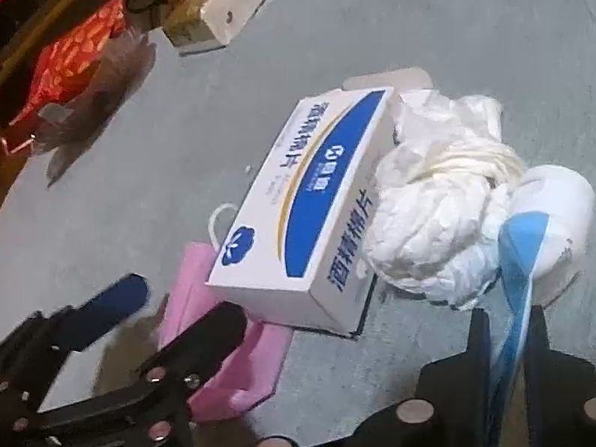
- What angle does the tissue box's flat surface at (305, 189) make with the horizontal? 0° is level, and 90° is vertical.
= 2°
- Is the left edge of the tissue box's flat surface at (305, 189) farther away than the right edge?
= yes
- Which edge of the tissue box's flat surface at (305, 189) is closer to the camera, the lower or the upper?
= the lower edge
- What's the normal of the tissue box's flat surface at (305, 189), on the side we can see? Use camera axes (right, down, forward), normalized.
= x=-0.54, y=-0.58, z=-0.61
